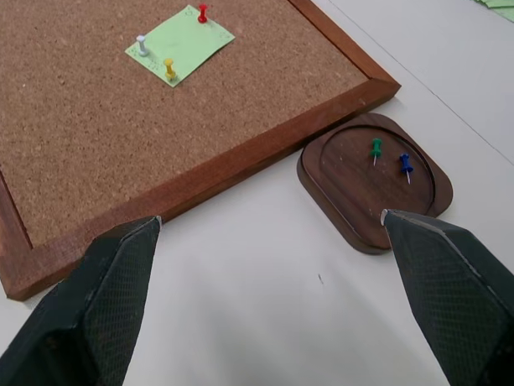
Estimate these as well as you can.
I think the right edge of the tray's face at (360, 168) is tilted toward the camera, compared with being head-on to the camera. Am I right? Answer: nope
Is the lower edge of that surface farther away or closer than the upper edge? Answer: closer
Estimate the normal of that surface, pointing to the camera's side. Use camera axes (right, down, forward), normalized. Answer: x=0.17, y=-0.45, z=-0.88
